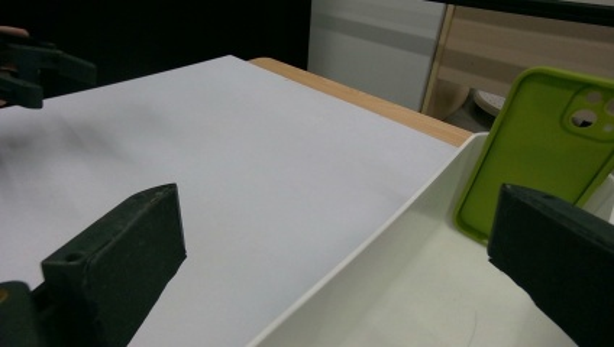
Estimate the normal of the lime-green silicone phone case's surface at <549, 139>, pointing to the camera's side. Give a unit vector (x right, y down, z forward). x=-0.62, y=0.36, z=-0.69
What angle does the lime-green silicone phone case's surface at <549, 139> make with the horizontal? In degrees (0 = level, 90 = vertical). 83 degrees
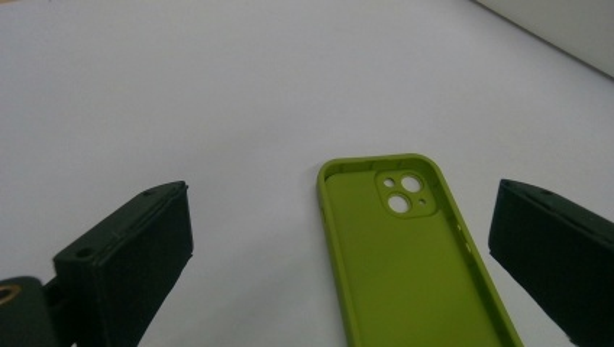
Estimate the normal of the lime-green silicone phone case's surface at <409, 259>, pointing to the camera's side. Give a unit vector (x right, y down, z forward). x=0.09, y=-0.56, z=-0.82
